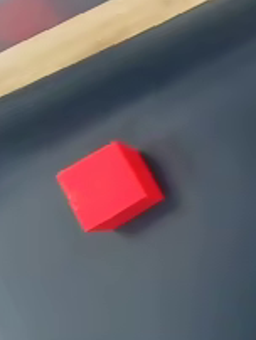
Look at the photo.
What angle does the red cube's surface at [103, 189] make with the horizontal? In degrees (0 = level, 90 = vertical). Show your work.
Normal (right, down, forward): (-0.34, -0.13, -0.93)
Up: (-0.33, -0.19, -0.92)
Result: 4°
